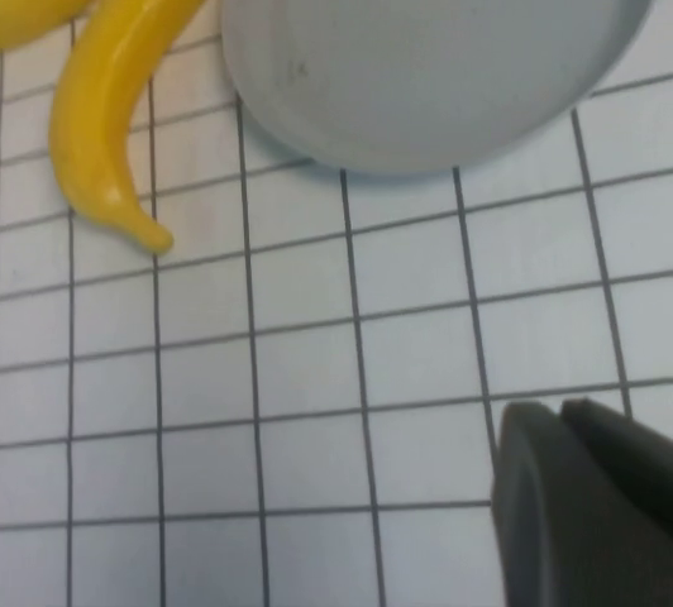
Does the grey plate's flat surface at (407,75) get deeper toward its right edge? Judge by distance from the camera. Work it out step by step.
Normal (right, down, forward): x=-0.29, y=-0.26, z=-0.92
Result: No.
